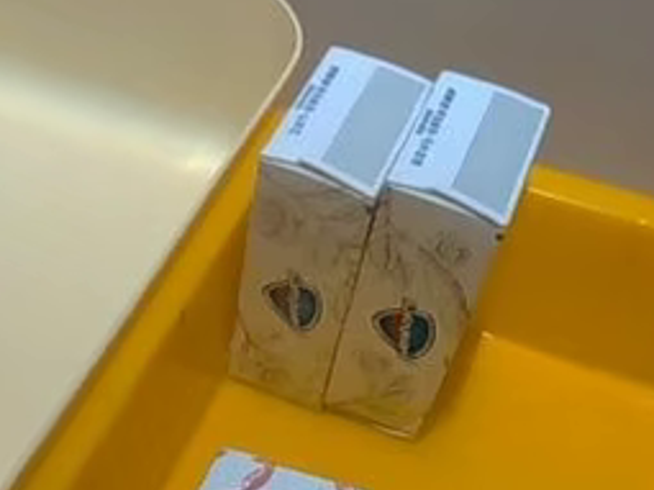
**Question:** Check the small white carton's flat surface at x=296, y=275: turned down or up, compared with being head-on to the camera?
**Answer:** Down

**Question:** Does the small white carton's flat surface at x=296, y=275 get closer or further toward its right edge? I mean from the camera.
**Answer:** Closer

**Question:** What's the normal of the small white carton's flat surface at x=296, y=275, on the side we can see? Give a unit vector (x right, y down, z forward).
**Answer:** x=-0.33, y=0.60, z=-0.73

